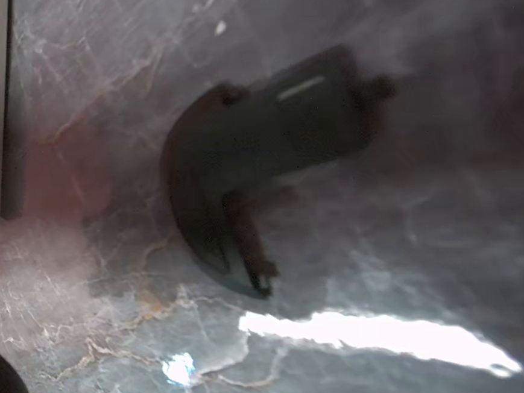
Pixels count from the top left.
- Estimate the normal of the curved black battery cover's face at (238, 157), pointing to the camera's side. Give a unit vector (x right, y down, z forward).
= x=-0.31, y=0.20, z=-0.93
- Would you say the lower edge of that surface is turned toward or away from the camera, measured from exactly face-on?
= away
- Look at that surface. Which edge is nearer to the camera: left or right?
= right
